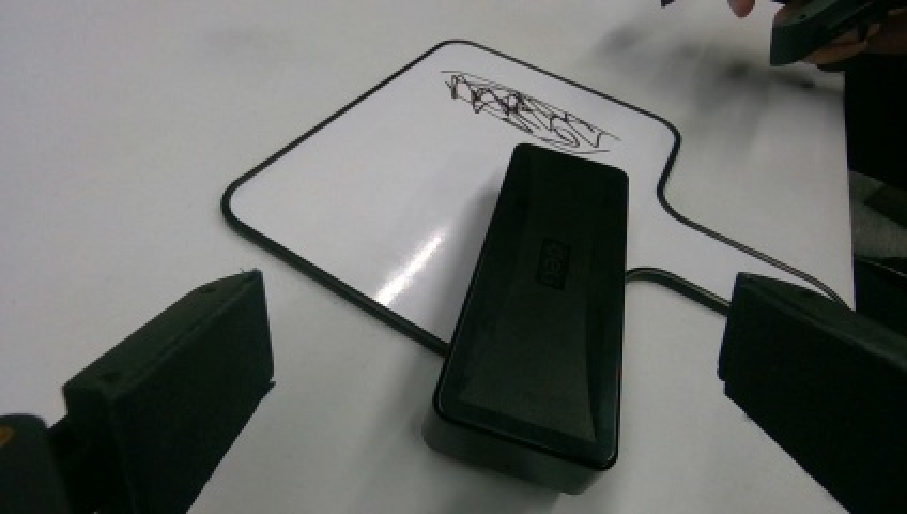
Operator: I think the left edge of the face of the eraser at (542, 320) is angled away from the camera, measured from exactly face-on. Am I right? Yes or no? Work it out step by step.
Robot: Normal (right, down, forward): (0.13, -0.62, -0.77)
Result: No
